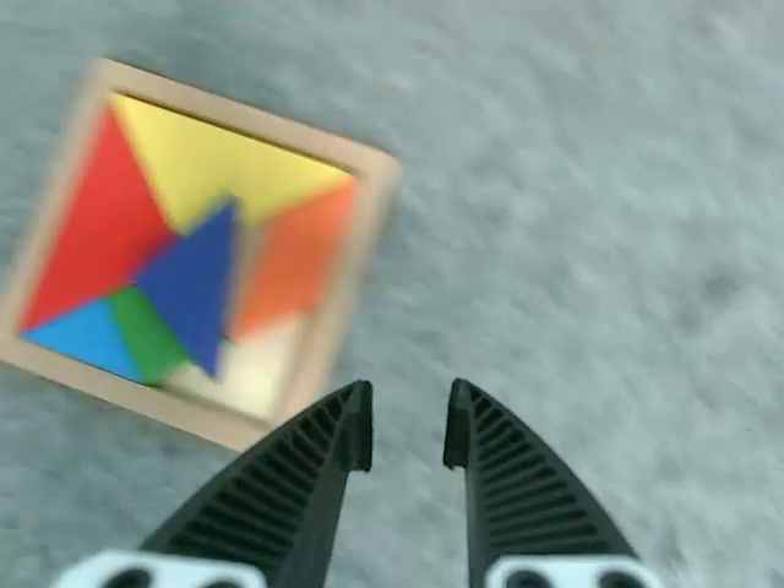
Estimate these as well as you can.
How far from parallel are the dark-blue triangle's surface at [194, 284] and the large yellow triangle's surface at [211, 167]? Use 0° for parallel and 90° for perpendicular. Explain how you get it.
Normal (right, down, forward): [-0.03, -0.08, -1.00]
Other normal: [-0.03, -0.15, -0.99]
Result: 4°

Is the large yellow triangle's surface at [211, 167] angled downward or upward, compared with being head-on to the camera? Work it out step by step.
Normal (right, down, forward): [-0.03, -0.15, -0.99]
Result: upward

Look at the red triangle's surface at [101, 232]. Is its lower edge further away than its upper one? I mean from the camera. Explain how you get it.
Normal (right, down, forward): [-0.09, -0.13, -0.99]
Result: no

